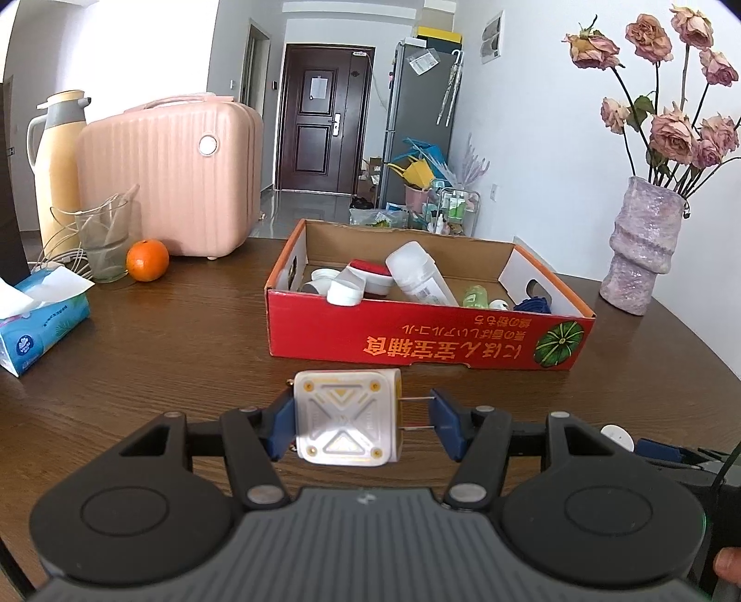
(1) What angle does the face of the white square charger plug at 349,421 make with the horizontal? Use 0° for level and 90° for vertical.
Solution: 55 degrees
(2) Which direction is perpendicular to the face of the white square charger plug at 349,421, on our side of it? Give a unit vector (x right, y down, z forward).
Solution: [-0.03, -0.13, -0.99]
